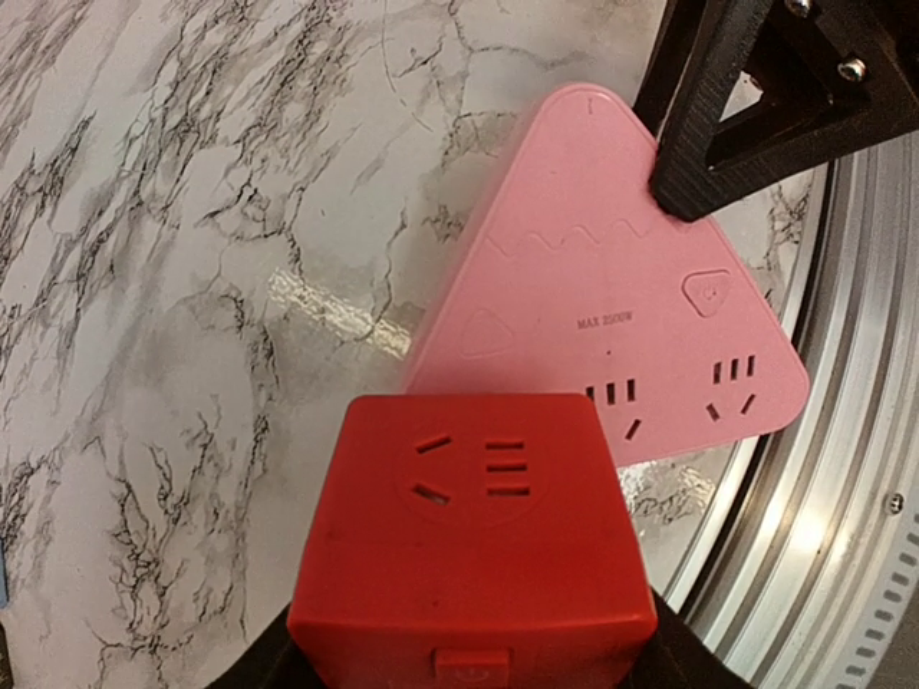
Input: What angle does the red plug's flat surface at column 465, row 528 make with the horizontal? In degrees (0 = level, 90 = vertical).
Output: 52°
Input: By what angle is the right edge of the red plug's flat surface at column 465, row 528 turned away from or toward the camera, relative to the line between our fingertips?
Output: away from the camera by 1°
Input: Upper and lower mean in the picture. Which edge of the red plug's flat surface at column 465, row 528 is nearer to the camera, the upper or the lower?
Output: the lower edge
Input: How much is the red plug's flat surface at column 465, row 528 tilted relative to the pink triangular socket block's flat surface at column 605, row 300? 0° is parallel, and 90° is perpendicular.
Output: 81°
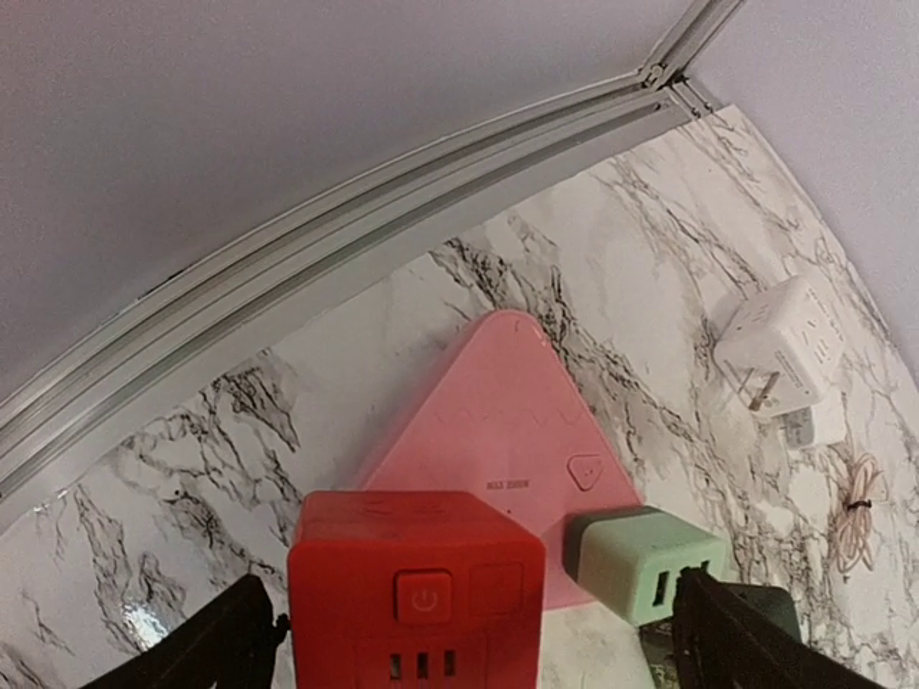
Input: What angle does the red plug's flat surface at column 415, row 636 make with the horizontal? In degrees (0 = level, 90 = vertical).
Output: 12°
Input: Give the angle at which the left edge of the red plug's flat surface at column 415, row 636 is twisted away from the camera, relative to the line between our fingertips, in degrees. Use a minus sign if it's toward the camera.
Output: -15
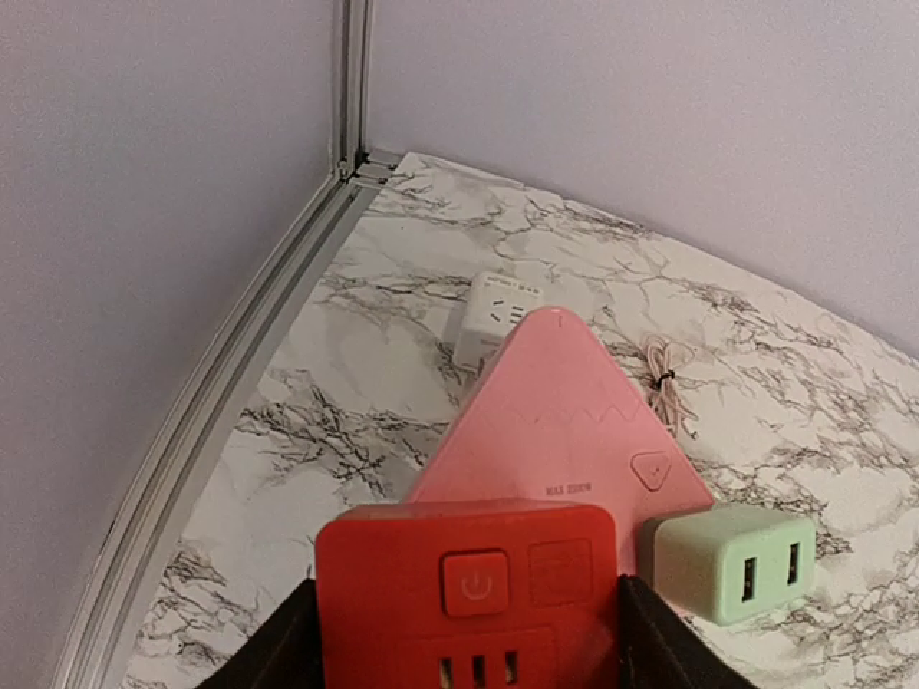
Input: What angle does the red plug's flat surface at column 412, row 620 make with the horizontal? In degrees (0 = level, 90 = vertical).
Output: 17°
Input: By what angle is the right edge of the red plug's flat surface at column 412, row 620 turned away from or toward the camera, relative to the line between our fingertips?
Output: away from the camera by 8°
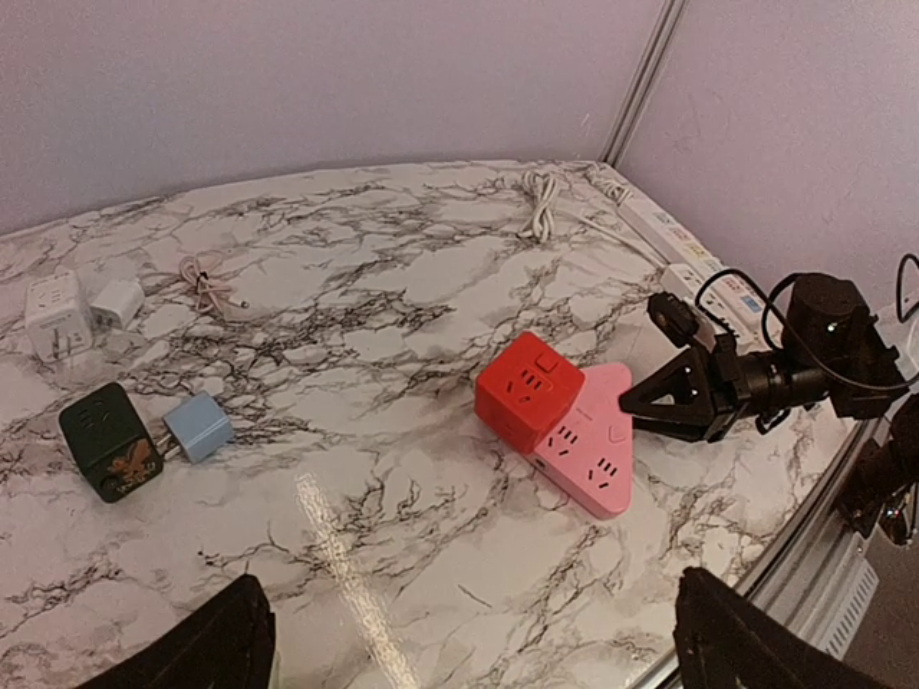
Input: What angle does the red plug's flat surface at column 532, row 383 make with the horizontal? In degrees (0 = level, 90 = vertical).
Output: 21°
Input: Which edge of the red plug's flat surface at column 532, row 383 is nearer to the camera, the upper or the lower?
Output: the lower edge
